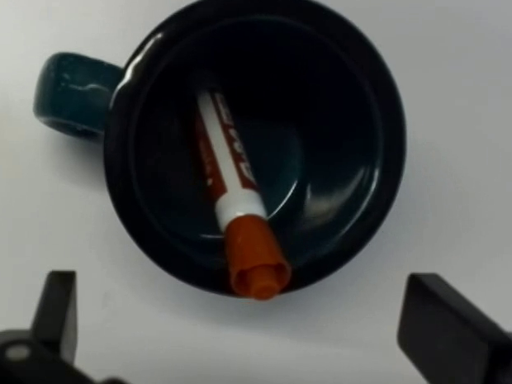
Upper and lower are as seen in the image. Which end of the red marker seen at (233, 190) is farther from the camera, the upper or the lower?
Upper.
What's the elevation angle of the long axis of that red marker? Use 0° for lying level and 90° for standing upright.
46°.
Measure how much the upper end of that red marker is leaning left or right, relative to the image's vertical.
17° left.
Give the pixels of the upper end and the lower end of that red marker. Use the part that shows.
(199, 80) and (267, 299)
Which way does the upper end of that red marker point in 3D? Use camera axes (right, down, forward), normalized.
x=-0.24, y=-0.69, z=0.69
